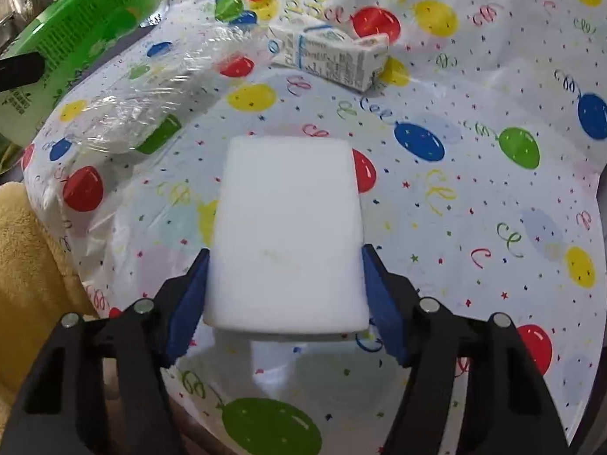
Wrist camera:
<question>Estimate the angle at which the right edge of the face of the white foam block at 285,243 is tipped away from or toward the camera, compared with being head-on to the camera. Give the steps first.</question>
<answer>Normal (right, down, forward): (0.05, -0.40, -0.91)
Result: 0°</answer>
